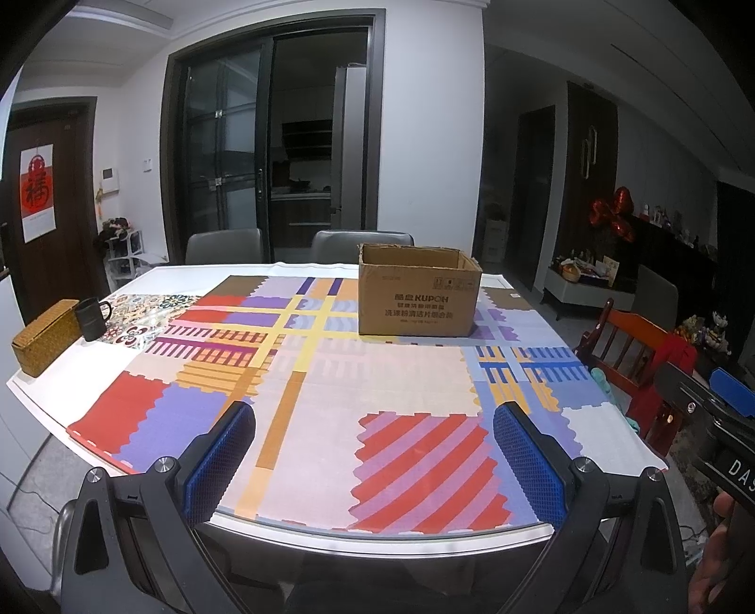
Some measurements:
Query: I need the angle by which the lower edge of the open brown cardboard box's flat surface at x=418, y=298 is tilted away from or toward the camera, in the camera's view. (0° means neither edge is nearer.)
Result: Away by 27 degrees
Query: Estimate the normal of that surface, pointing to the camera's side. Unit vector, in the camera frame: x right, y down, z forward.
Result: (0.01, 0.47, -0.88)
